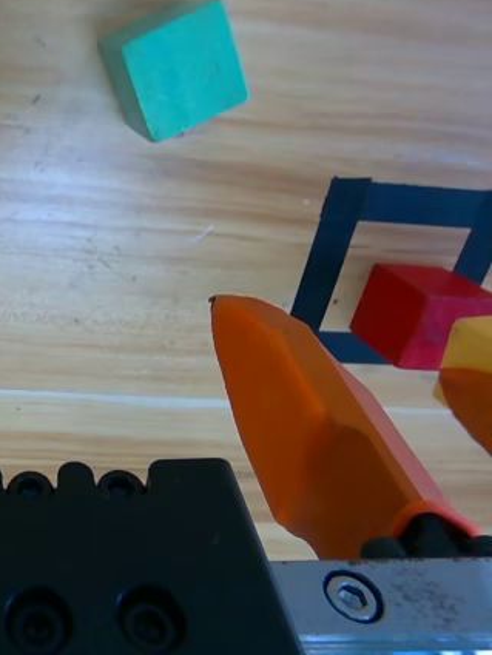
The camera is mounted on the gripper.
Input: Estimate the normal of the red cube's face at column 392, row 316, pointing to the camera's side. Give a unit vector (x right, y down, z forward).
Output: x=-0.88, y=-0.04, z=-0.48
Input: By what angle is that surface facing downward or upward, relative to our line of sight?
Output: Upward by 4 deg.
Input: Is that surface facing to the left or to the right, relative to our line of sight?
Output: To the left.
